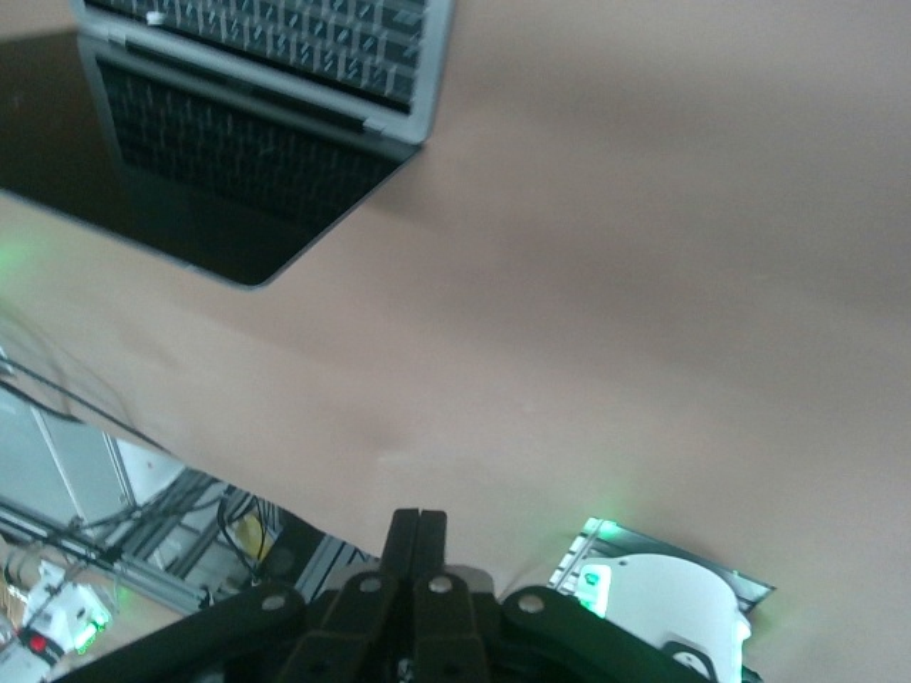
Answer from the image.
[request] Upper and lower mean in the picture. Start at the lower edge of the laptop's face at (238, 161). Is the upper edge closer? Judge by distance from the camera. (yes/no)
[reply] No.
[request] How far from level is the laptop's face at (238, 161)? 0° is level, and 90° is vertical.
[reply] 89°.
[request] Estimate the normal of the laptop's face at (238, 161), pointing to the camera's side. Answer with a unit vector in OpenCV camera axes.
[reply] [0.17, -0.74, -0.65]
